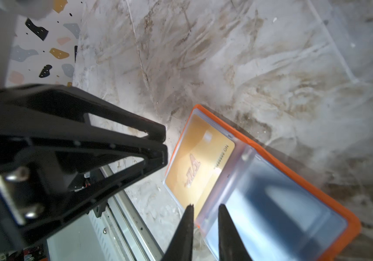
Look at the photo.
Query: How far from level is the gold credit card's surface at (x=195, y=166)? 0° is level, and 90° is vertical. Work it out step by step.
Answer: Normal (right, down, forward): [-0.69, -0.03, -0.73]
Up: [-0.68, -0.01, -0.74]
Result: 1 degree
